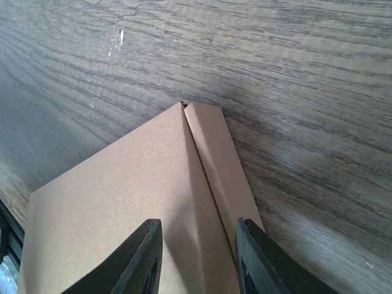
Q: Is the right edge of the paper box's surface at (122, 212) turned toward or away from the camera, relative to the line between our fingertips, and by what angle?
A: Toward by 38°.
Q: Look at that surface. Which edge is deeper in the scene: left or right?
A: Left.
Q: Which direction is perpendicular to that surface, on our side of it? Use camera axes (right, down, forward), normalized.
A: [-0.62, -0.21, -0.75]
